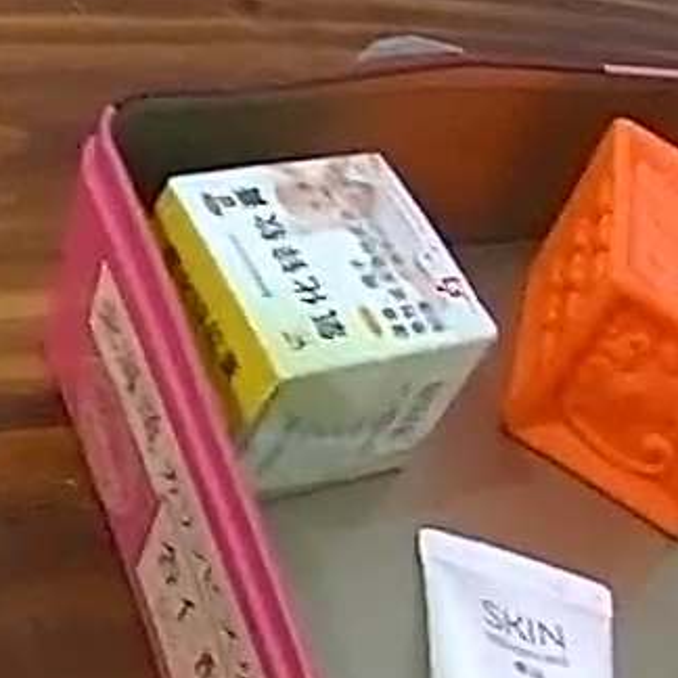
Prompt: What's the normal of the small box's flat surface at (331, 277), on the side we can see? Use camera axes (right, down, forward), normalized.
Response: (0.38, -0.60, -0.70)

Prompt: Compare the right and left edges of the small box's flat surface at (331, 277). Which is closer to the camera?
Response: The left edge

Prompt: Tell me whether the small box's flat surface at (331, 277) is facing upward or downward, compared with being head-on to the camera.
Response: Upward

